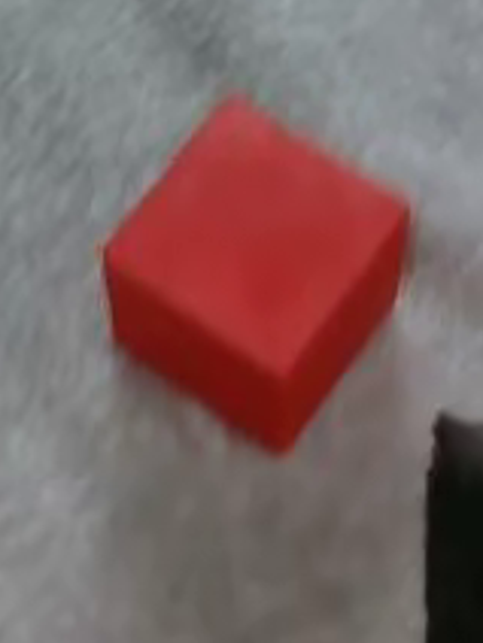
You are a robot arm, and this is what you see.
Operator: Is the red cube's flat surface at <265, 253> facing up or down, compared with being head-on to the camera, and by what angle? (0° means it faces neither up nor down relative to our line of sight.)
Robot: Up by 25°.
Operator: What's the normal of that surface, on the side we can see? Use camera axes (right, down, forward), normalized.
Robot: (-0.01, -0.38, -0.92)
